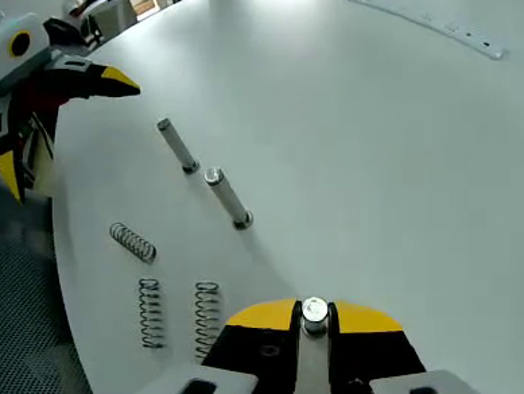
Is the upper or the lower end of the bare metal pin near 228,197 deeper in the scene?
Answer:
lower
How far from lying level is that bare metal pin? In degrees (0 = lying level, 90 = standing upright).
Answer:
88 degrees
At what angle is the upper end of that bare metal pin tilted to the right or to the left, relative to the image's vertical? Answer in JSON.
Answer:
{"direction": "left", "degrees": 34}
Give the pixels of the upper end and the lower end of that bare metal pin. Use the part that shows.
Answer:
209,168 and 248,226
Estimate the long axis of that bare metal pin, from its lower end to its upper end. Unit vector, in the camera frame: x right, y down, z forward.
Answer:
(-0.27, -0.52, -0.81)
